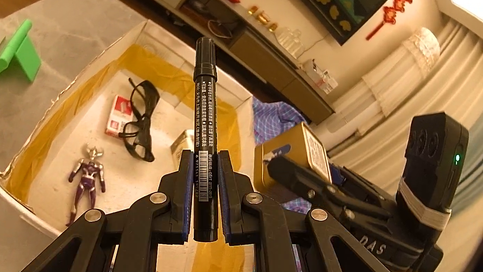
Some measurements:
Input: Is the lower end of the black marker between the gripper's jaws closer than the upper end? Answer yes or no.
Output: Yes
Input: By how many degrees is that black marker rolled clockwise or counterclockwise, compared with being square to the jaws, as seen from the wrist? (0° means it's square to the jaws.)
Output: 0 deg
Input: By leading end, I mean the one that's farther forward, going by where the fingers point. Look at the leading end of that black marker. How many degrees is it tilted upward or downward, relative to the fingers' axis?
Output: Up by 51 deg
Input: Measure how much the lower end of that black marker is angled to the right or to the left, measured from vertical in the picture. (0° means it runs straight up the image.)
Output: 0 deg
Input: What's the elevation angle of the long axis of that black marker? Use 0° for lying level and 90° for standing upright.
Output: 18 deg
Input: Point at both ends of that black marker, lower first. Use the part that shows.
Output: (x=205, y=242) and (x=204, y=36)
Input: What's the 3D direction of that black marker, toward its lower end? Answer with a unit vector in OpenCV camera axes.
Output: [0.06, 0.97, -0.25]
